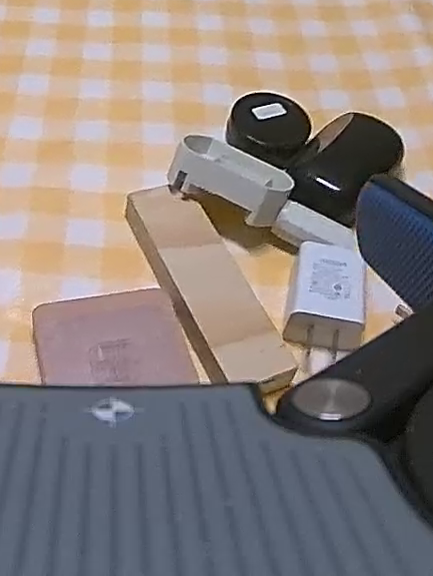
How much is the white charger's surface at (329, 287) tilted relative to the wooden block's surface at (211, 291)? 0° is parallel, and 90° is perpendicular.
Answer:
4°
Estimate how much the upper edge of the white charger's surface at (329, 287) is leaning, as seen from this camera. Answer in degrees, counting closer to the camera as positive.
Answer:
-40
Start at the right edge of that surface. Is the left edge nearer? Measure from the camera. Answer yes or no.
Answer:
Yes
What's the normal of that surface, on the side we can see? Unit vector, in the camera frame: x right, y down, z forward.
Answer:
(0.15, -0.62, -0.77)
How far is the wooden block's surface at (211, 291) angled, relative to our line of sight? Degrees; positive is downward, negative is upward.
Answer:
-36
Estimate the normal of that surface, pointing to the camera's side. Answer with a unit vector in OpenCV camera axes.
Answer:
(0.10, -0.58, -0.80)
